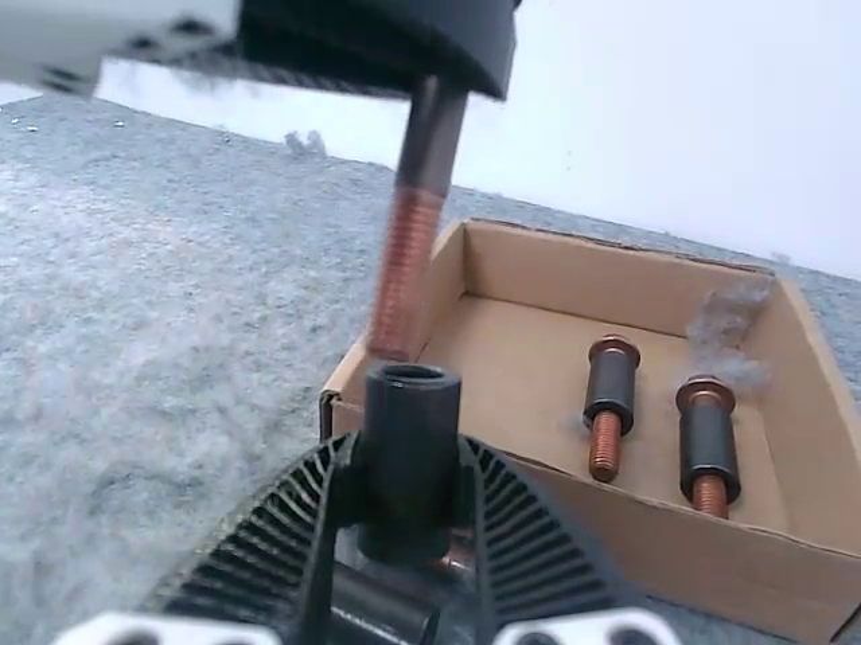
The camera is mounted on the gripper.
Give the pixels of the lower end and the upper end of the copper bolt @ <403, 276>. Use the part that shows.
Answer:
<385, 360> and <421, 190>
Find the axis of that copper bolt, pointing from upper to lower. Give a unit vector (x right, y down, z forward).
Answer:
(-0.21, 0.97, 0.13)
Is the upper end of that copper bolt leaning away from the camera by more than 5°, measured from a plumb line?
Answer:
Yes
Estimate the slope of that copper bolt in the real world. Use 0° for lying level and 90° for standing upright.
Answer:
66°
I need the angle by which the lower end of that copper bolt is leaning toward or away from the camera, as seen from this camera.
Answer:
4° away
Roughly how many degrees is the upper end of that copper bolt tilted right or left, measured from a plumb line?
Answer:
10° right
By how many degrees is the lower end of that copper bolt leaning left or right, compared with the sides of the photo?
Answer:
12° left
